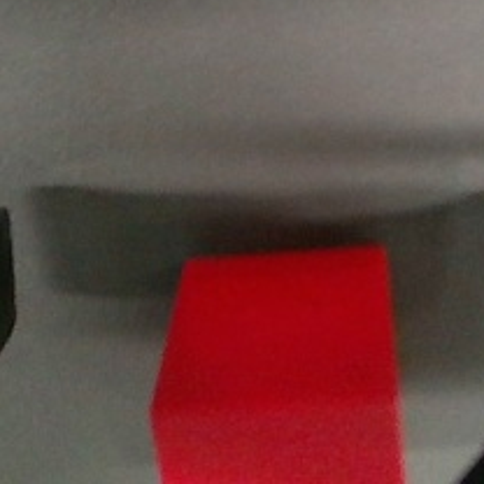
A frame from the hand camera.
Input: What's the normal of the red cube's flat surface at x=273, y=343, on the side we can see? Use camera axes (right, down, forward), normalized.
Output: (-0.12, -0.79, -0.60)
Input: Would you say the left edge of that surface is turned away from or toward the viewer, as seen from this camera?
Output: away
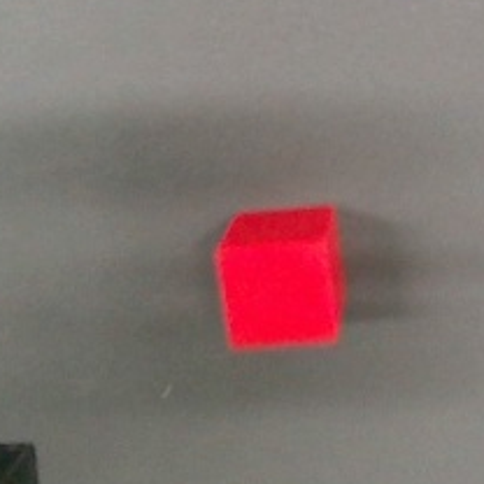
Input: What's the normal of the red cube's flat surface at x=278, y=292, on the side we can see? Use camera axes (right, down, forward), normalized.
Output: (-0.14, 0.35, -0.93)
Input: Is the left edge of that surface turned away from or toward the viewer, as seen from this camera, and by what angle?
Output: 7° away
